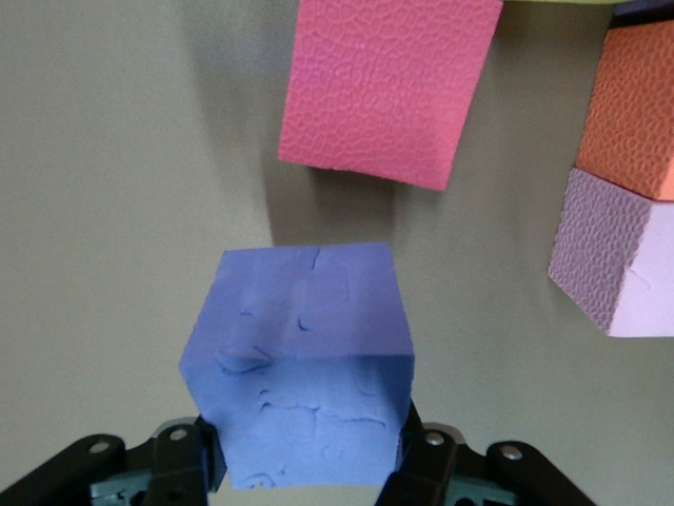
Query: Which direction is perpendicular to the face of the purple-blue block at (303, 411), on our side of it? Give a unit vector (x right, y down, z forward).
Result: (0.00, 0.48, -0.88)
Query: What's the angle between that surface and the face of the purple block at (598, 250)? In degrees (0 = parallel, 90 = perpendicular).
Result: 90°
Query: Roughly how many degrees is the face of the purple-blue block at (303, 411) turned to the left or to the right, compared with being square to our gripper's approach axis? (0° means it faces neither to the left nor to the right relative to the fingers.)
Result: 0°
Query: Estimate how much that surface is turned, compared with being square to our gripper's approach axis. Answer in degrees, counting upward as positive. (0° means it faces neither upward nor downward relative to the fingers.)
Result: -25
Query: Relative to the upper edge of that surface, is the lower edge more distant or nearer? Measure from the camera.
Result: more distant
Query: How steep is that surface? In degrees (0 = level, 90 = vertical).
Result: 4°
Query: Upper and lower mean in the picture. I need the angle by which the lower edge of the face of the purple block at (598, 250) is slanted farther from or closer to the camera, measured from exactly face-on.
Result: 0°
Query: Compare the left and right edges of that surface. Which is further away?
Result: the left edge
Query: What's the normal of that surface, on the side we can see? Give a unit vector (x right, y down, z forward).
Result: (-1.00, 0.01, 0.01)
